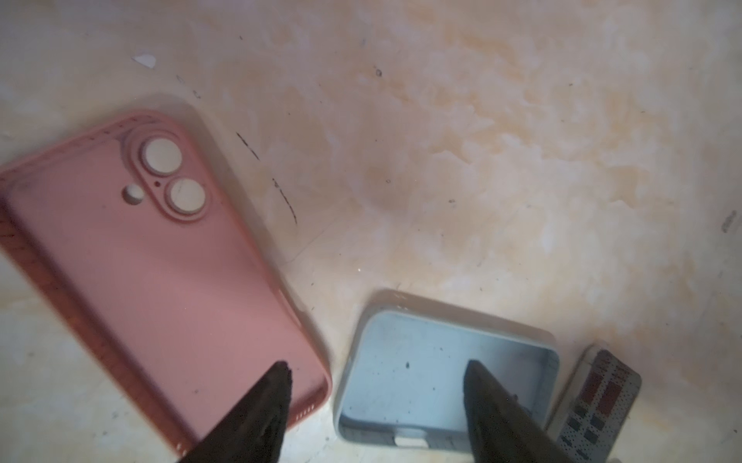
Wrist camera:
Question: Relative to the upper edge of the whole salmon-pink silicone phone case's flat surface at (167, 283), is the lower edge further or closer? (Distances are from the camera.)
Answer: Further.

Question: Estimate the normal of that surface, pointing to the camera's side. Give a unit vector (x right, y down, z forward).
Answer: (0.27, 0.14, -0.95)

